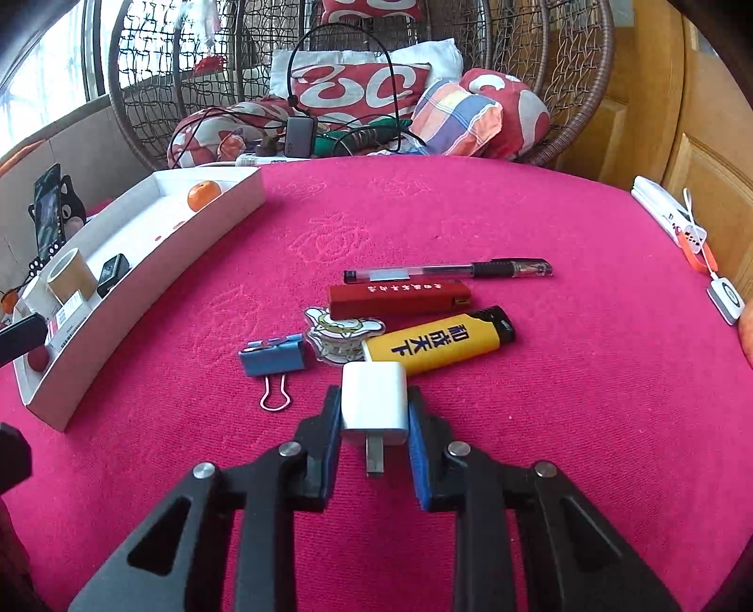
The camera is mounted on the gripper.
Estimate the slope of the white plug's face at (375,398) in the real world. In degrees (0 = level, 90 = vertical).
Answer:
4 degrees
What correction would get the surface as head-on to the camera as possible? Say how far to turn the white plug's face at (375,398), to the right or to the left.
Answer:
0 degrees
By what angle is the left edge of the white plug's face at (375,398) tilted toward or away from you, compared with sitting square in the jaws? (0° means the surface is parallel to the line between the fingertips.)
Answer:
0 degrees
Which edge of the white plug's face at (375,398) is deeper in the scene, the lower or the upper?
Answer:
Upper
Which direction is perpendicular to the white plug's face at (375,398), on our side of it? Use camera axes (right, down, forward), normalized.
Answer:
(0.01, -0.70, -0.72)
